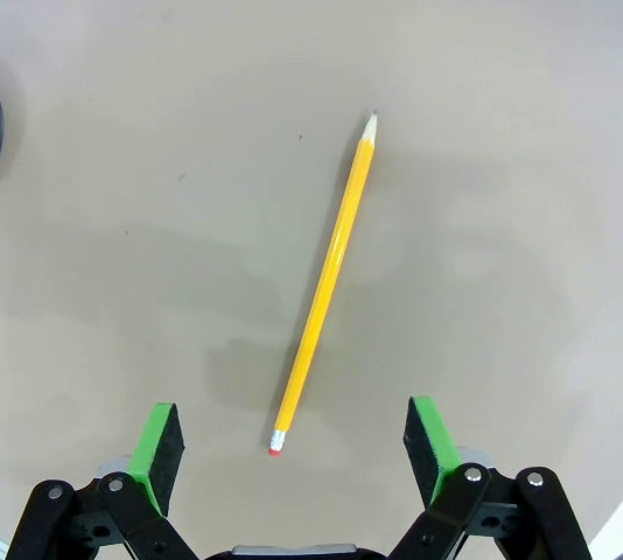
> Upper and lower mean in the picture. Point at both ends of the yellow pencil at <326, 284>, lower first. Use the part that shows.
<272, 455> and <375, 113>
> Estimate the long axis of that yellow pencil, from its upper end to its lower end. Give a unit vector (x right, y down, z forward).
x=-0.28, y=0.94, z=0.18
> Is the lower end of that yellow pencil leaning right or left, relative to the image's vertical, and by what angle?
left by 17°
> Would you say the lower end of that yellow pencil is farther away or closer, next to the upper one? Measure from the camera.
farther away
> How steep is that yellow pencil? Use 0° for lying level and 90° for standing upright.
0°
